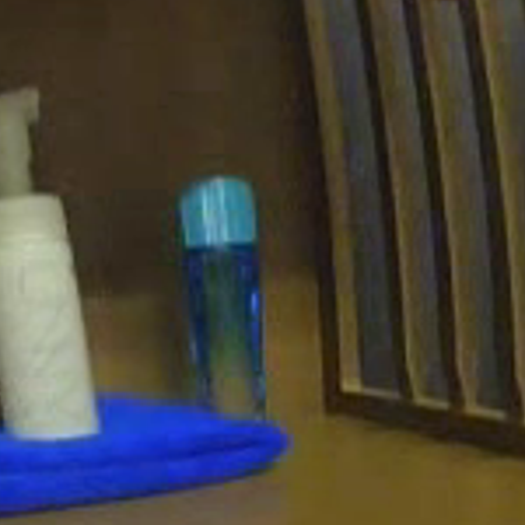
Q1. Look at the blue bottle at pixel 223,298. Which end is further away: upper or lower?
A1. the lower end

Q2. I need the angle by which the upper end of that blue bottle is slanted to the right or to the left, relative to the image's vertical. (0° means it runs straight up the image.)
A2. 4° to the left

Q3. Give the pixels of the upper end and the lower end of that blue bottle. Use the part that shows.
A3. 214,177 and 229,419

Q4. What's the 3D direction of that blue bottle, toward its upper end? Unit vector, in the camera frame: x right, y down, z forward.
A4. x=-0.05, y=-0.98, z=-0.20

